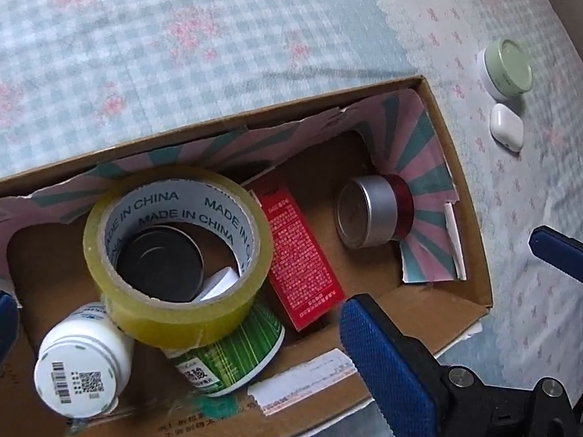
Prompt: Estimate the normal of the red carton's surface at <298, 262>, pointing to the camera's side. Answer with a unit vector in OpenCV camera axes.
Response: [0.33, -0.08, -0.94]

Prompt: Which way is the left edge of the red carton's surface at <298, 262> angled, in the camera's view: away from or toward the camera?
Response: Toward the camera

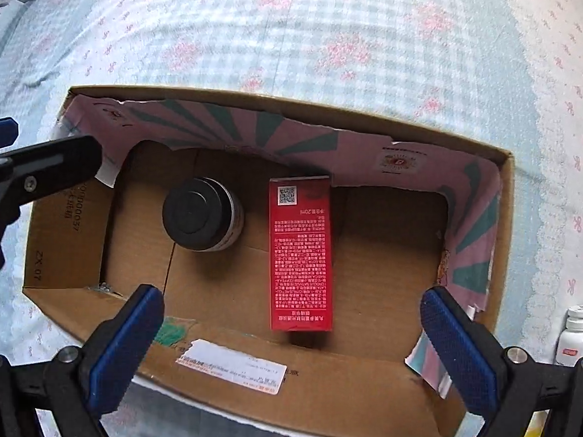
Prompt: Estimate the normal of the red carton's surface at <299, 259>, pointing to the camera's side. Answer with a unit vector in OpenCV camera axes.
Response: [-0.16, -0.12, -0.98]

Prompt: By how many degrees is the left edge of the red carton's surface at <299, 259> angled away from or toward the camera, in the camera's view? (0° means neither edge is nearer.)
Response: Away from the camera by 8°

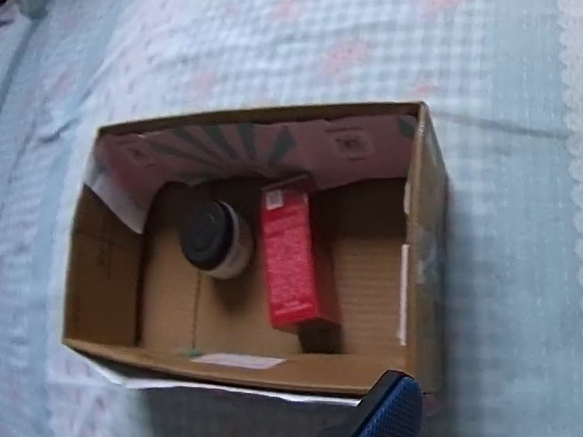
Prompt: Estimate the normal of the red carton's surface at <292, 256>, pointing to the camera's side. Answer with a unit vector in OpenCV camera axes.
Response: [-0.45, -0.33, -0.83]

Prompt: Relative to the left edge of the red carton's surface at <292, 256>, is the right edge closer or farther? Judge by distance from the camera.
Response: Closer

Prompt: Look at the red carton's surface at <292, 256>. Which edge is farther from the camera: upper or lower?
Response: The upper edge

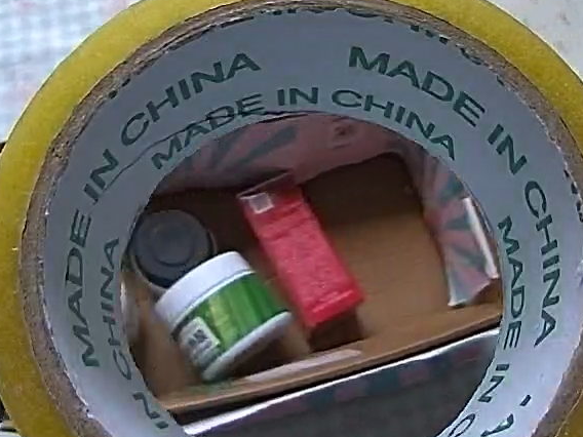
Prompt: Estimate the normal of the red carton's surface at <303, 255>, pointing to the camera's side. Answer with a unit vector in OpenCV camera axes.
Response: [0.09, -0.37, -0.92]

